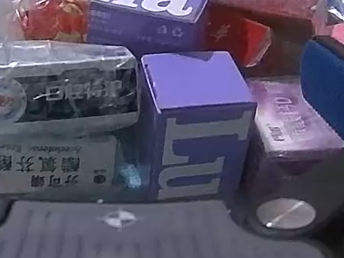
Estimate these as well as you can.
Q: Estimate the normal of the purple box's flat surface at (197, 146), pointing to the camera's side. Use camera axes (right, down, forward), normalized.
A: x=0.13, y=0.56, z=-0.82
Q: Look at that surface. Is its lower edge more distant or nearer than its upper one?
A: More distant
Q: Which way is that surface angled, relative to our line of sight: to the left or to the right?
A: Right
